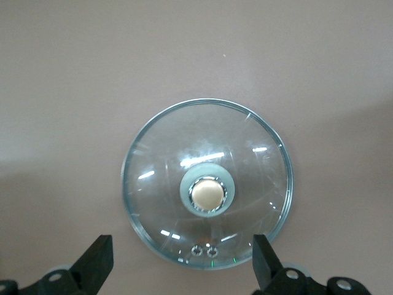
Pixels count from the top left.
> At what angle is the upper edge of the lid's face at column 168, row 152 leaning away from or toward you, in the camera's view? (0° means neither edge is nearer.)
1 degree toward me
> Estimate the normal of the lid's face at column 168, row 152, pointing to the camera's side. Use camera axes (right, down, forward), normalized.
(-0.03, 0.00, -1.00)
